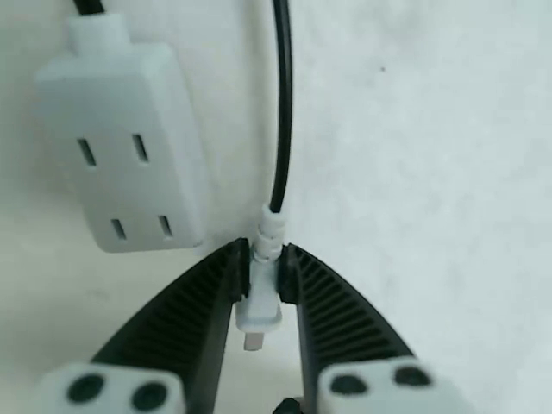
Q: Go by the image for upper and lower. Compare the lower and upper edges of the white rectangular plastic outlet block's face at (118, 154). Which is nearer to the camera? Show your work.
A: Normal (right, down, forward): [0.01, 0.58, -0.81]
Result: Upper
